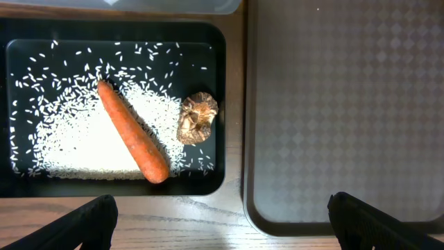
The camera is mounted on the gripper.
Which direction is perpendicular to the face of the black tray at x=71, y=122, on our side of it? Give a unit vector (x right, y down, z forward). (0.04, 0.05, -1.00)
